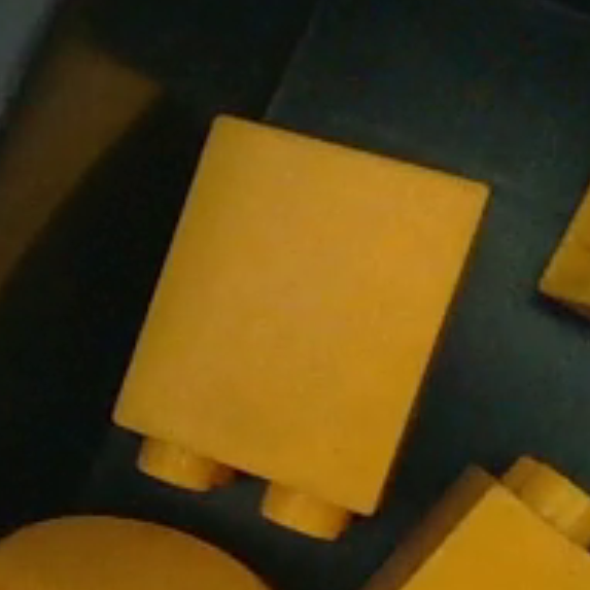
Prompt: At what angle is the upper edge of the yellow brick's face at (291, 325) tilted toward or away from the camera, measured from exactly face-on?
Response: Away from the camera by 5 degrees

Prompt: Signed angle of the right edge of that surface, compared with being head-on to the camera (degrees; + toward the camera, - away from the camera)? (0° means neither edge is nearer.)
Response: 7

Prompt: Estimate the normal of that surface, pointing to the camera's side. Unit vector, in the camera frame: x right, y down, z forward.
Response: [-0.12, -0.11, -0.99]

